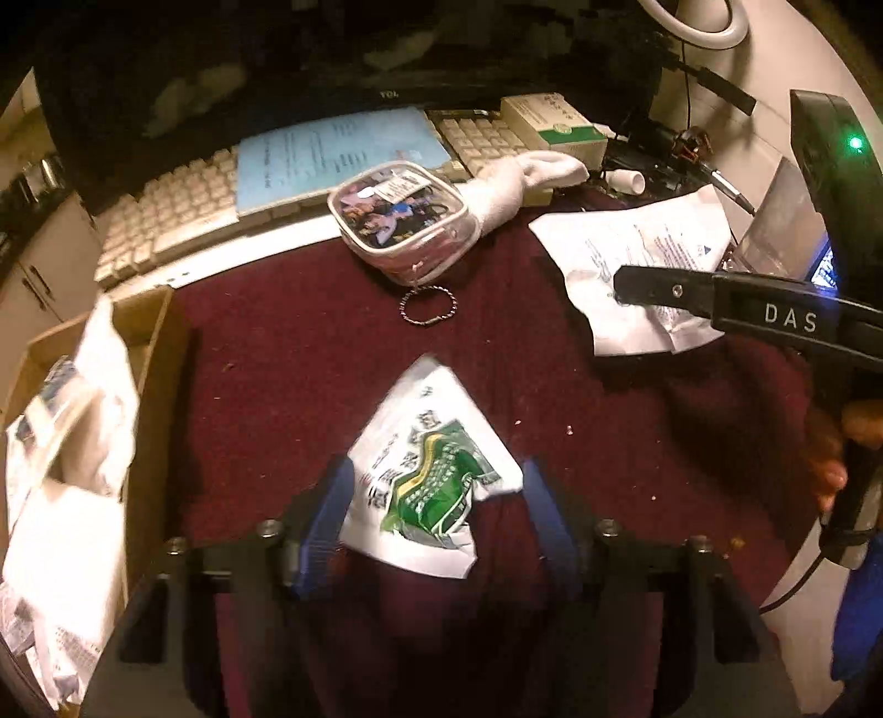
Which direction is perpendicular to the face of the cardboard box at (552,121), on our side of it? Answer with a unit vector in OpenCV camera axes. x=-0.09, y=-0.30, z=-0.95
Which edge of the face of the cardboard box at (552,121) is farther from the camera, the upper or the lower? the upper edge
